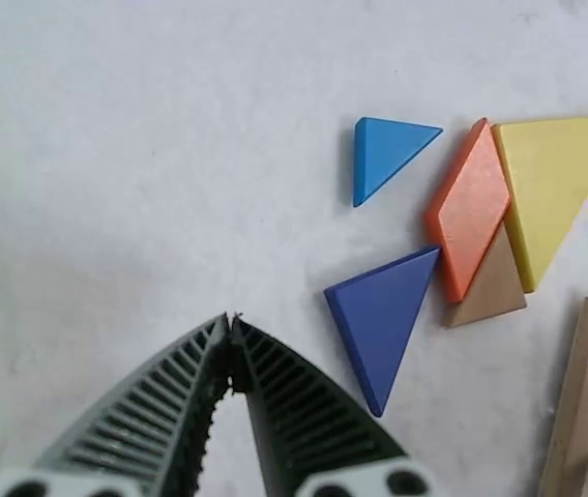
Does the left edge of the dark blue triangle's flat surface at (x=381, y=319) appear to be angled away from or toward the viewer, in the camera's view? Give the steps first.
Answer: Normal (right, down, forward): (0.28, -0.12, -0.95)
Result: toward the viewer
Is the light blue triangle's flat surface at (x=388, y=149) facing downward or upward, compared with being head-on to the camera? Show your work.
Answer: Normal (right, down, forward): (0.28, -0.11, -0.95)
Result: upward
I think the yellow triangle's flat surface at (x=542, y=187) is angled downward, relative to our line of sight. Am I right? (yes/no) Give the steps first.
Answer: Normal (right, down, forward): (0.28, -0.12, -0.95)
Result: no
